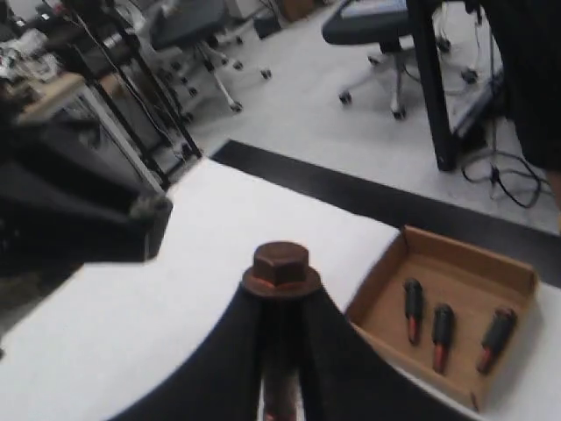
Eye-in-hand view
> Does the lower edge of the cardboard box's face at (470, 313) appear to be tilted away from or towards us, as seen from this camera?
towards us
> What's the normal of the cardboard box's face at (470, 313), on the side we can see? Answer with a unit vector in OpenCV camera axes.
[-0.36, -0.68, -0.64]
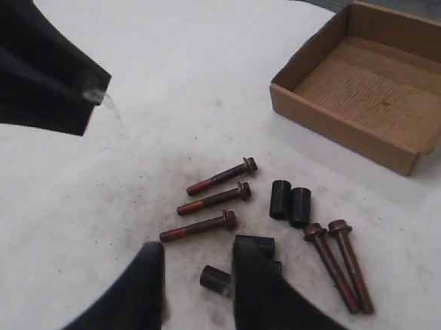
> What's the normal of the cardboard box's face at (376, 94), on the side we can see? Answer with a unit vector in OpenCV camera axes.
[-0.16, -0.53, -0.83]
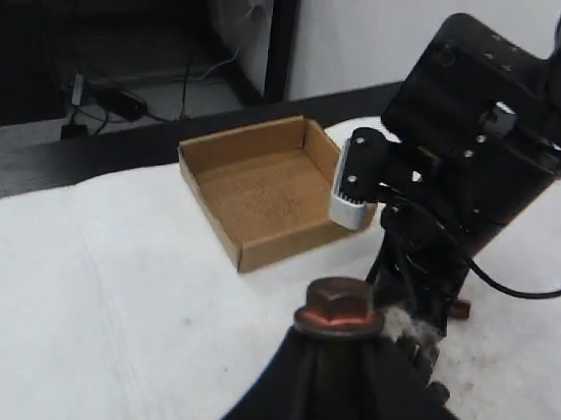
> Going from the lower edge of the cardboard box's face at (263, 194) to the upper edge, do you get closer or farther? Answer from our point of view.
farther
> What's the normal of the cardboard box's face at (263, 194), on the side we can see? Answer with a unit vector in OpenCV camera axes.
[0.11, -0.70, -0.70]
